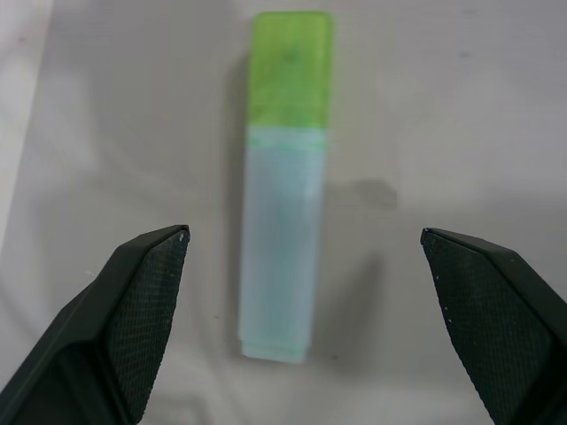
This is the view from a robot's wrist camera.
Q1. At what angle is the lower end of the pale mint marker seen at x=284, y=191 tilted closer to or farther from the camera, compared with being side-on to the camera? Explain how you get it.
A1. Ends: lower x=277, y=361; upper x=291, y=11
Axis, upper to lower (right, down, forward): (-0.04, 0.99, 0.14)
Result: 6 deg farther

